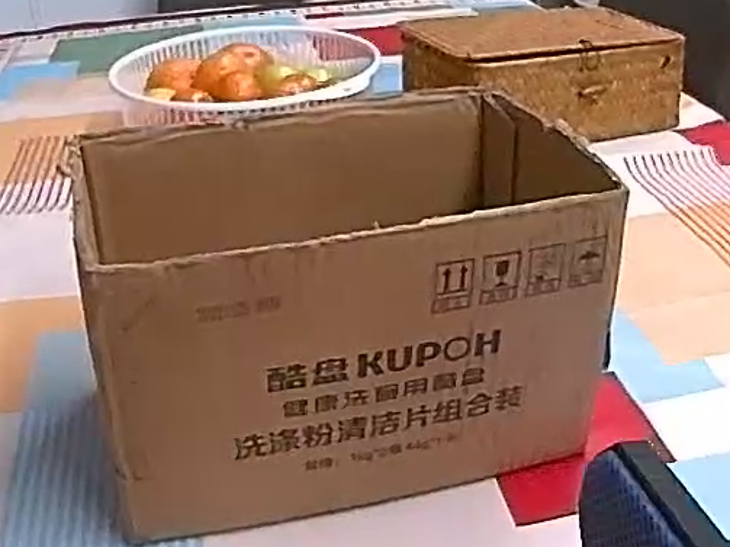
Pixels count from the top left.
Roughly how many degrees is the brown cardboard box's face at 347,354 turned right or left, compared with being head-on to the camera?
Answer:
right by 19°
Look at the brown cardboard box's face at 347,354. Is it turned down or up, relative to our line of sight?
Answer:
down
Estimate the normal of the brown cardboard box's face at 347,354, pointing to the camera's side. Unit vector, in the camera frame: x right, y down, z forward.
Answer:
x=0.29, y=0.49, z=-0.82
